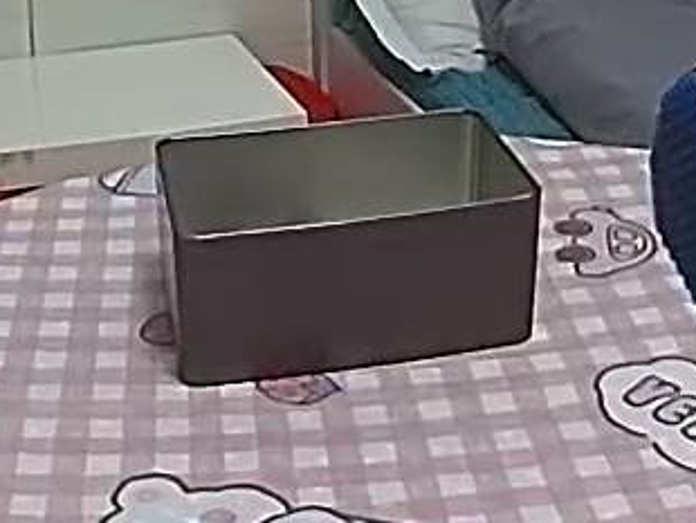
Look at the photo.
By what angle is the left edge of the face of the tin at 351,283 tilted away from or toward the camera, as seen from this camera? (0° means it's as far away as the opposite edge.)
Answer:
Toward the camera by 14°.
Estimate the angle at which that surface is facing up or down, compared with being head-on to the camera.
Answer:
Down by 29°.
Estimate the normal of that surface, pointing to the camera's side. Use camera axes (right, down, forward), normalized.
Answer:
(0.21, 0.46, -0.86)
